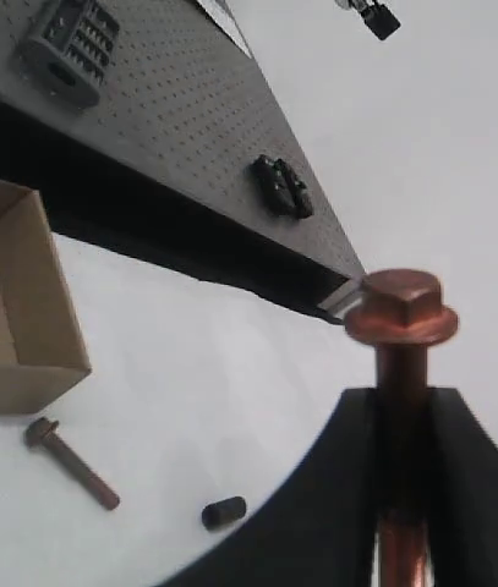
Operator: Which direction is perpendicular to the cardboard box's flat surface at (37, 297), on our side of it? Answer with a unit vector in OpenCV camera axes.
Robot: x=-0.54, y=-0.19, z=-0.82
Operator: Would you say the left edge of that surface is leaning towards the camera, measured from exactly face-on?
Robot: No.
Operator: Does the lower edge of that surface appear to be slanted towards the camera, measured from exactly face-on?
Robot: Yes.
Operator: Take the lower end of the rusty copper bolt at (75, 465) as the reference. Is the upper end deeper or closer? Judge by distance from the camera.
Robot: Closer.
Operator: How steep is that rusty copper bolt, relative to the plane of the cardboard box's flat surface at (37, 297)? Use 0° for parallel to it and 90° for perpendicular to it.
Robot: 39°.
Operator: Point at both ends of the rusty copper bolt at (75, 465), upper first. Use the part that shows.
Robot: (33, 422) and (115, 507)
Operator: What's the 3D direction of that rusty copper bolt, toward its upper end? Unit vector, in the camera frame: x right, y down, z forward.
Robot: x=-0.58, y=-0.79, z=-0.21
